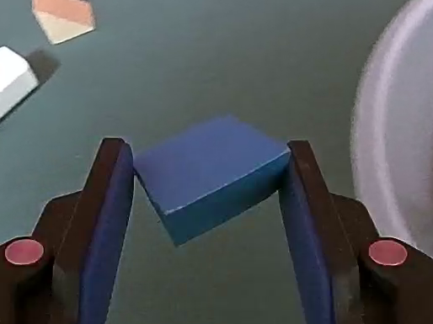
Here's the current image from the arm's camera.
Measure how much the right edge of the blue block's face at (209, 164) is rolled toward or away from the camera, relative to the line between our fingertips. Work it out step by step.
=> Normal (right, down, forward): [-0.23, -0.69, -0.69]
Line between the fingertips: [1.00, 0.00, 0.03]
Result: Toward by 15 deg.
